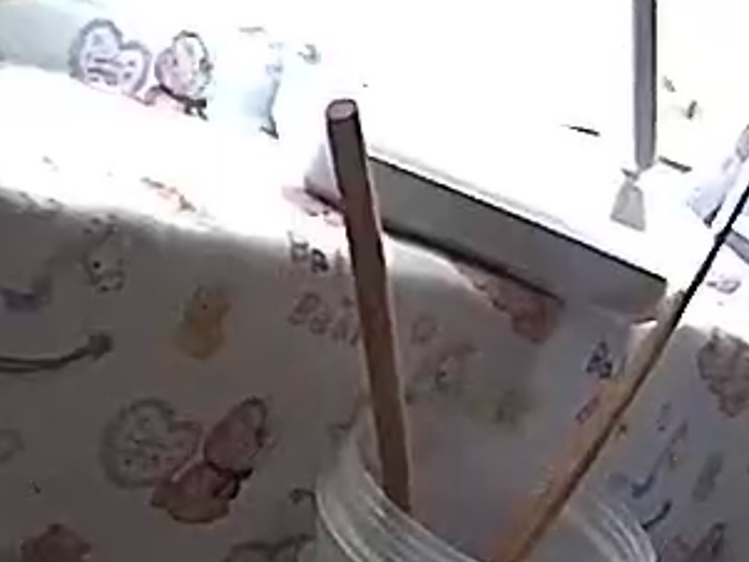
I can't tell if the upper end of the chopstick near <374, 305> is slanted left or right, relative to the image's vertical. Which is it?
left

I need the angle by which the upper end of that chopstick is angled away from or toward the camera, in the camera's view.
44 degrees toward the camera

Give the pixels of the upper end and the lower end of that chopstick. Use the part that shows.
<339, 99> and <398, 512>

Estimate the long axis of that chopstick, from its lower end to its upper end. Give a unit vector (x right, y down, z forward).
[-0.13, -0.73, -0.67]

